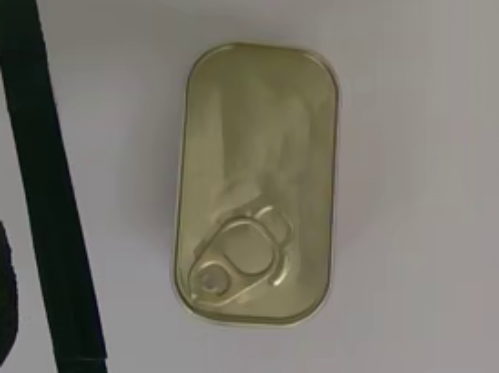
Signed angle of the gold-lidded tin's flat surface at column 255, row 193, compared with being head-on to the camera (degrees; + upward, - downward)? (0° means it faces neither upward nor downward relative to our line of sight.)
6
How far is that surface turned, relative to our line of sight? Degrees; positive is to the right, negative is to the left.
3
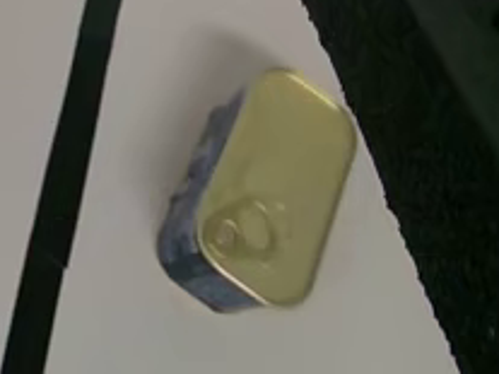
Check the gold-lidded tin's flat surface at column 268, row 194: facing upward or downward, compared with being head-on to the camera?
Up.
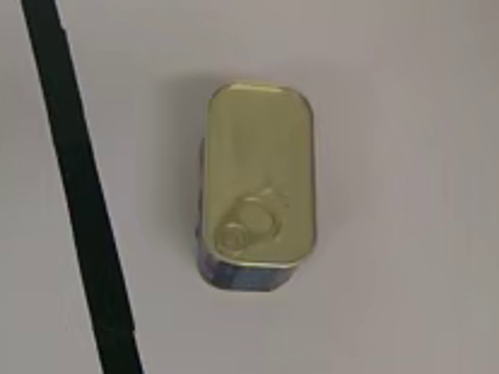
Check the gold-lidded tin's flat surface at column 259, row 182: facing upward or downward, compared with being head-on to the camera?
Up.
